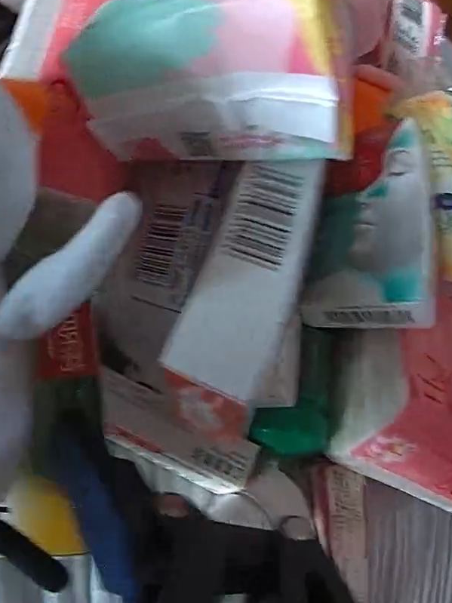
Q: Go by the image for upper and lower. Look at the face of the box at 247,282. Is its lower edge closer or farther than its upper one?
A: closer
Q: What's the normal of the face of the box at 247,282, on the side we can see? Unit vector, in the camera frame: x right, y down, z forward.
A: x=-0.04, y=-0.48, z=-0.88
